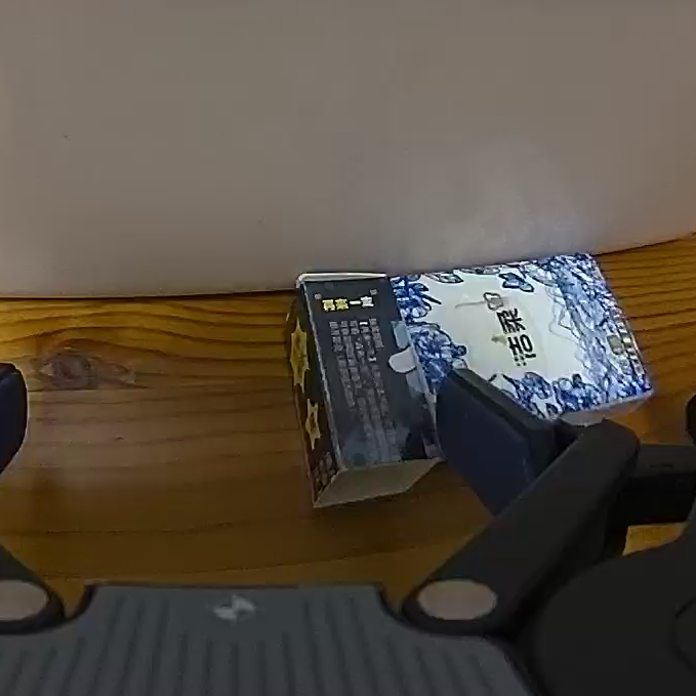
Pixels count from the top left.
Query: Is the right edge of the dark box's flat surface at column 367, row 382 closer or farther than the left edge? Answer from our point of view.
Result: farther
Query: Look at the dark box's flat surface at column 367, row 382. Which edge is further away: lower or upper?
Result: upper
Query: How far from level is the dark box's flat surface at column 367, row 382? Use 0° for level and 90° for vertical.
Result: 3 degrees
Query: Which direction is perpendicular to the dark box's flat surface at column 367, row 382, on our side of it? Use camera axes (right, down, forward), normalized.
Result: [0.24, -0.50, -0.83]
